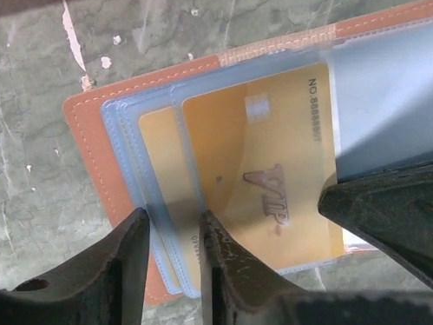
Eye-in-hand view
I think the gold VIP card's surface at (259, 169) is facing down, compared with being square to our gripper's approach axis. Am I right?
No.
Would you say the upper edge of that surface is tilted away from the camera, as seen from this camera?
No.
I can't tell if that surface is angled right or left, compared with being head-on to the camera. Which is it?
Right.
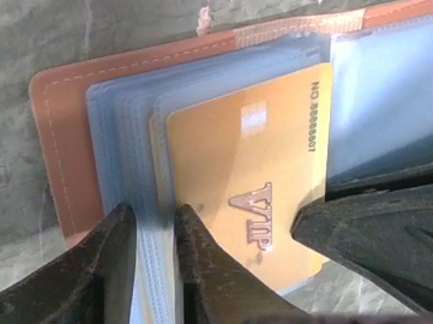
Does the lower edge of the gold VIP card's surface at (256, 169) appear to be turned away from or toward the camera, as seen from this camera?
Away.
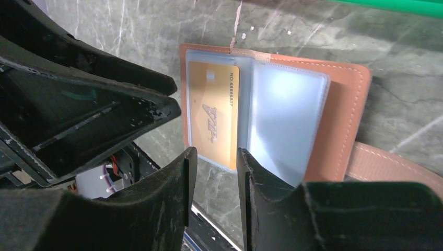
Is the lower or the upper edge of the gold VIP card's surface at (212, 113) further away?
Lower.
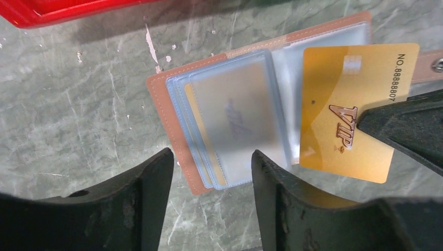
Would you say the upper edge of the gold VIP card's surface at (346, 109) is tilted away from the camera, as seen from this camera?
No.
